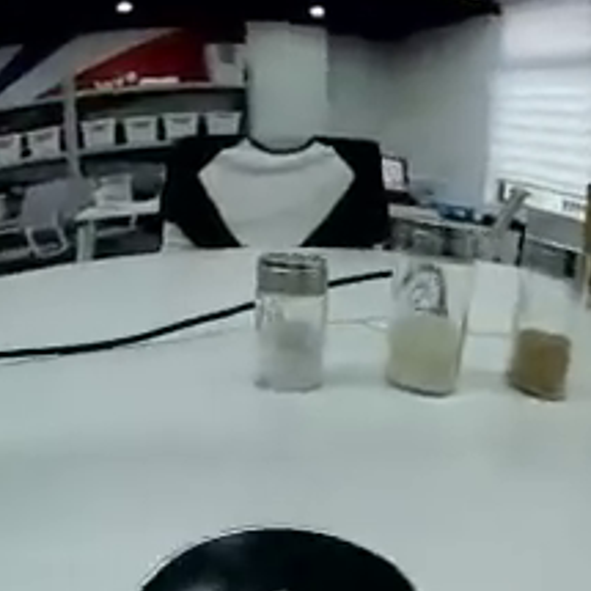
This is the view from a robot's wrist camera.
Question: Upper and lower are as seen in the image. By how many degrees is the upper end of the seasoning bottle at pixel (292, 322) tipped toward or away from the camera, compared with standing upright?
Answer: 7° away.

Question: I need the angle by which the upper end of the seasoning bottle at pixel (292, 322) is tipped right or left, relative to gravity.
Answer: 1° right.

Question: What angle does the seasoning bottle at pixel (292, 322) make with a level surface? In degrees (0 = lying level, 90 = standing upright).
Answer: 83°.

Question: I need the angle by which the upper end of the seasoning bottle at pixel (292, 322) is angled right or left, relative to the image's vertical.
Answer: 0°.

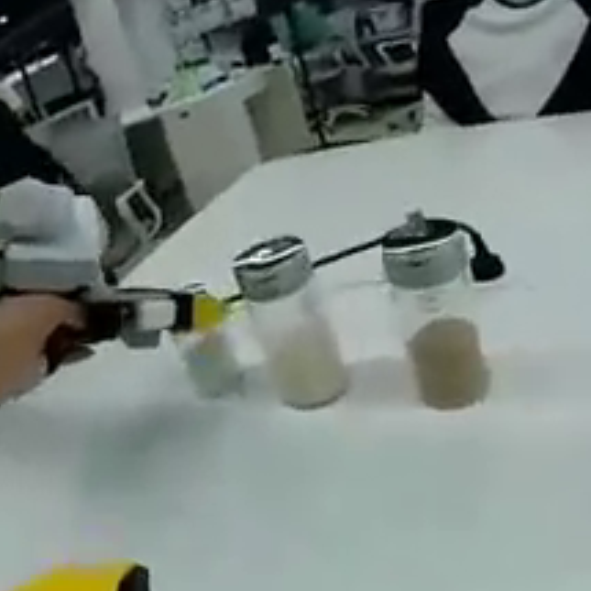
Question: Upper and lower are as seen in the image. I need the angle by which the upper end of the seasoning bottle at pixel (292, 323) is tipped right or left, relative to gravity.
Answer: 4° right.

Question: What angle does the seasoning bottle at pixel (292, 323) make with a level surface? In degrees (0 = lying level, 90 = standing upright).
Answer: 86°.

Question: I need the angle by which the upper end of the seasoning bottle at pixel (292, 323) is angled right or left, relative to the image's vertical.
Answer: 17° left.

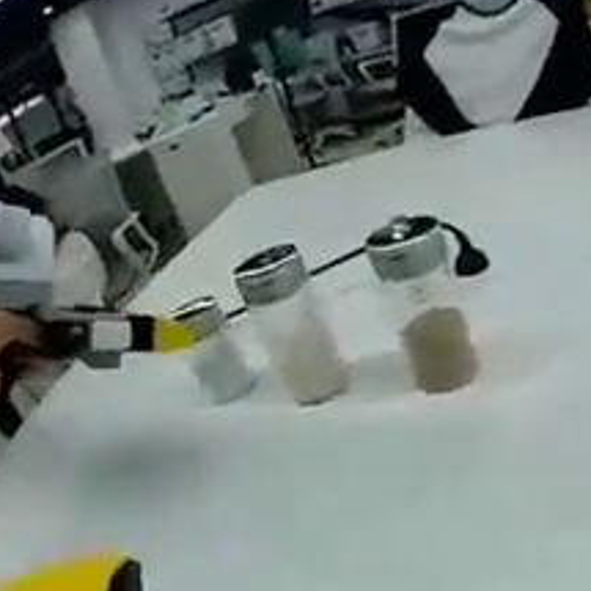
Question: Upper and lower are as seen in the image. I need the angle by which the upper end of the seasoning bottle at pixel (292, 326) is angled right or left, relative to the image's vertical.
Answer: 23° left.

